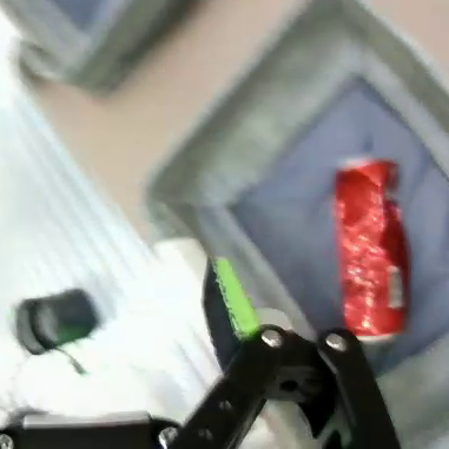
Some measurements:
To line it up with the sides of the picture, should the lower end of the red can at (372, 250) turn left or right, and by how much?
Turn it left by 6 degrees
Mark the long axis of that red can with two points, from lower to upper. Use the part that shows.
(377, 340) and (358, 160)
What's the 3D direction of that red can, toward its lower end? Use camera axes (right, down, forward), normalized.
[0.15, 0.99, 0.01]
